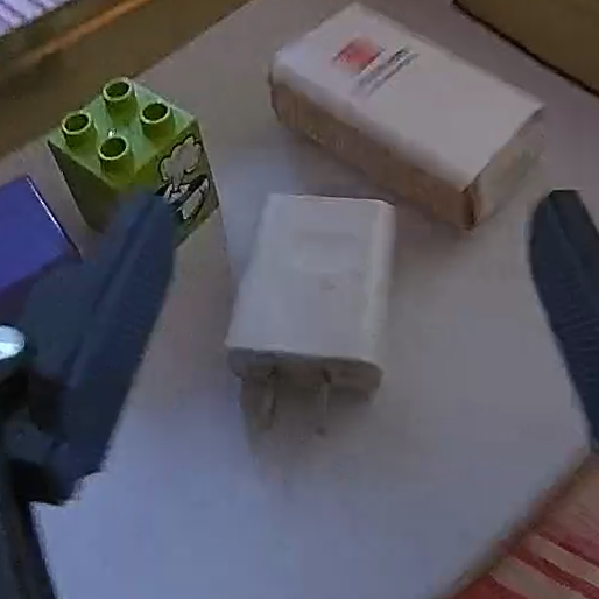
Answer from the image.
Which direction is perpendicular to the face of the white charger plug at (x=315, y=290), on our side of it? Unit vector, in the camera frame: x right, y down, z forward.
(-0.12, -0.47, -0.87)

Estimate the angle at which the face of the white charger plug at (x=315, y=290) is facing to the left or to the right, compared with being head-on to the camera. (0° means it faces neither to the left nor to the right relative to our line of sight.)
7° left

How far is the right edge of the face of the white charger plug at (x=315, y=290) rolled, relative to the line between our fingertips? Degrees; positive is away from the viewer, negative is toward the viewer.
-4

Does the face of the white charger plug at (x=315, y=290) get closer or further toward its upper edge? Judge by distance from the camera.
further

